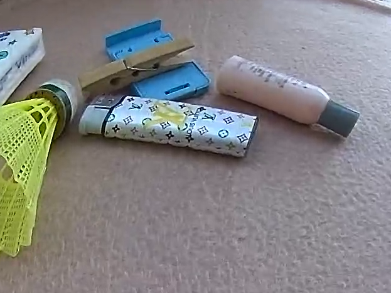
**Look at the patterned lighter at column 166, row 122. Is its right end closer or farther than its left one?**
closer

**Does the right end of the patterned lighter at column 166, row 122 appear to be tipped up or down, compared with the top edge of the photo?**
down

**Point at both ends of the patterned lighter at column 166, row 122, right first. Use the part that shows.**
column 251, row 139 and column 82, row 112

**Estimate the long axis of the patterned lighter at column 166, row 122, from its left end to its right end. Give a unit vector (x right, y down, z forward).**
[0.96, 0.23, -0.18]

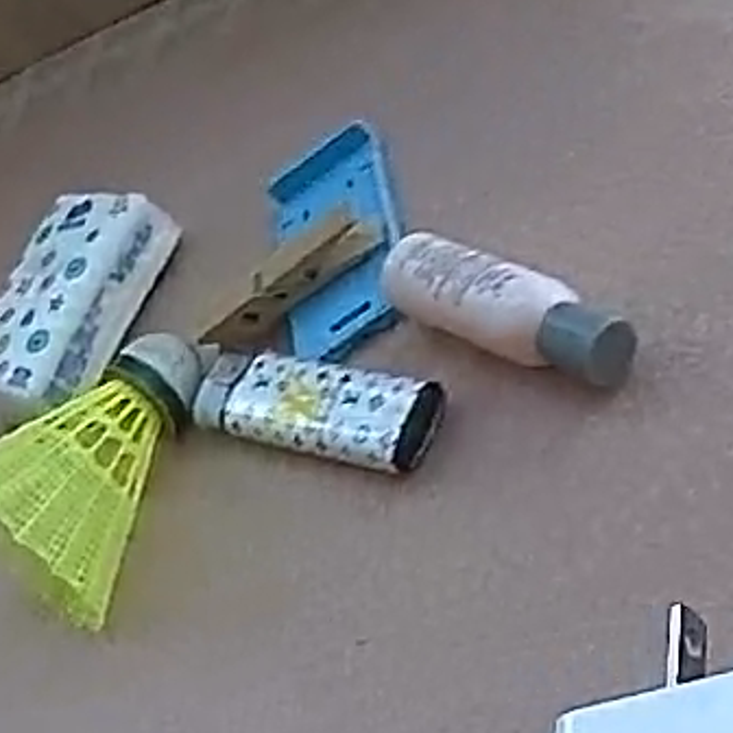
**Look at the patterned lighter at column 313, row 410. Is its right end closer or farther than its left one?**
closer

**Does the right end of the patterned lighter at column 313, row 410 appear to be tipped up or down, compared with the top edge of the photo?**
down

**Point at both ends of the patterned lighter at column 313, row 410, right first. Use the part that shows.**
column 437, row 436 and column 190, row 385

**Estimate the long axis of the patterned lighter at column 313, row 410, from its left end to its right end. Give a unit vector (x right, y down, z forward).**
[0.66, 0.11, -0.74]

